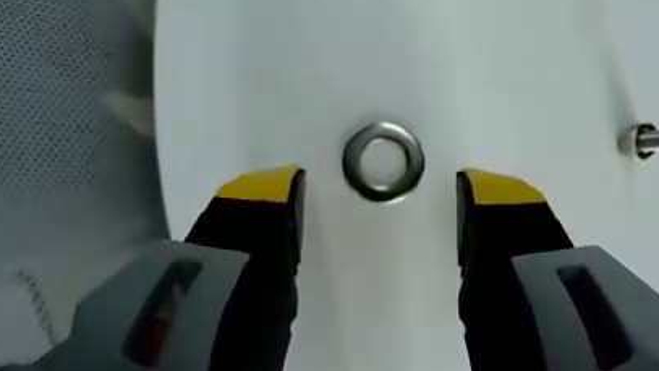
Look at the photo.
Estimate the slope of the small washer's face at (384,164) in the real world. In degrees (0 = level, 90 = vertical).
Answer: 1°
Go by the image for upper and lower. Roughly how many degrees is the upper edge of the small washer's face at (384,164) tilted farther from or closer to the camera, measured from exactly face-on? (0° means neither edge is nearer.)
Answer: closer by 4°
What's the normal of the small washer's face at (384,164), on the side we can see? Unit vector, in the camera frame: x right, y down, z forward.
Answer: x=-0.16, y=0.13, z=-0.98
